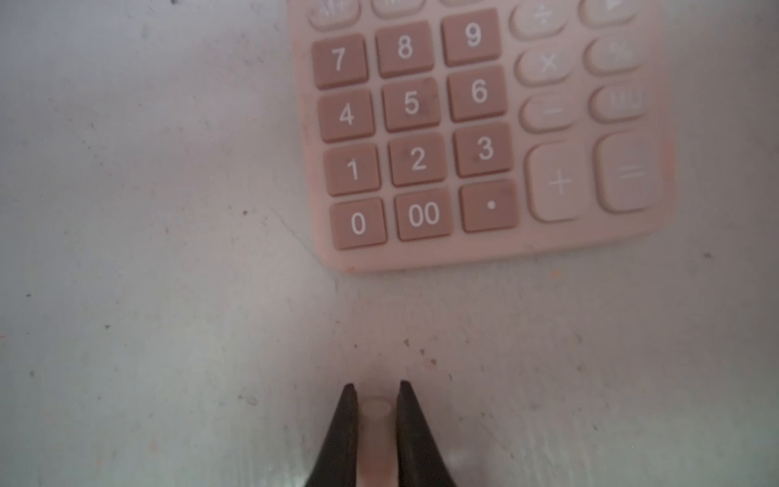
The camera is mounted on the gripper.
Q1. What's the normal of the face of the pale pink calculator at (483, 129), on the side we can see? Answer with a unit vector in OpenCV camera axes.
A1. x=-0.01, y=0.04, z=-1.00

